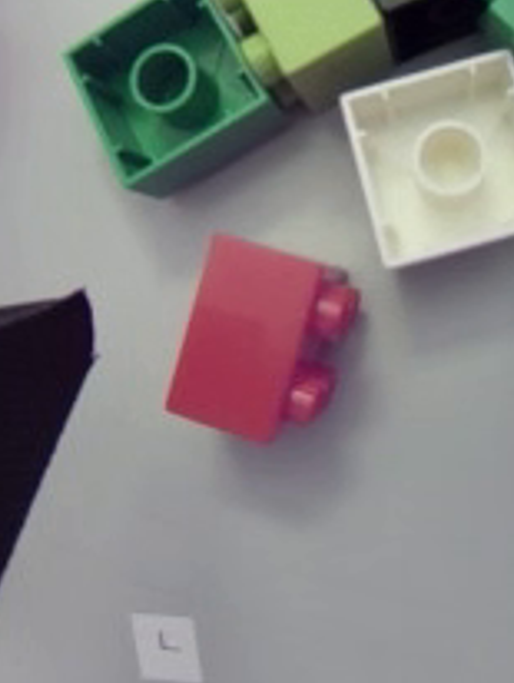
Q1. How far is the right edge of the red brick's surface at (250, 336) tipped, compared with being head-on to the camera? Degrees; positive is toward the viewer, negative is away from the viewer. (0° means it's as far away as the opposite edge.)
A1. 14

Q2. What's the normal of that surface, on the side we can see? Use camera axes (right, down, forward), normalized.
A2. [-0.23, 0.08, -0.97]

